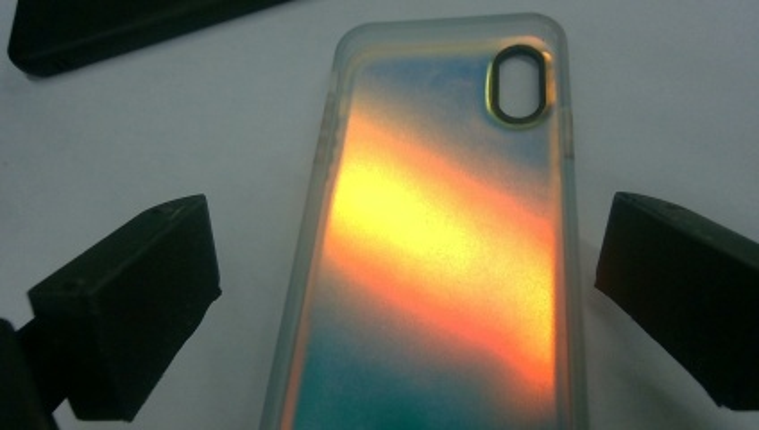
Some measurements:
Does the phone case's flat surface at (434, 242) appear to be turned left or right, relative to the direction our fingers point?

left

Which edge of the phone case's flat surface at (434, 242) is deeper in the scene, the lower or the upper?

the upper edge

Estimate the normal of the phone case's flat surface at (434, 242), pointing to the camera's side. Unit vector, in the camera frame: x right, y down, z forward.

x=-0.16, y=-0.37, z=-0.92

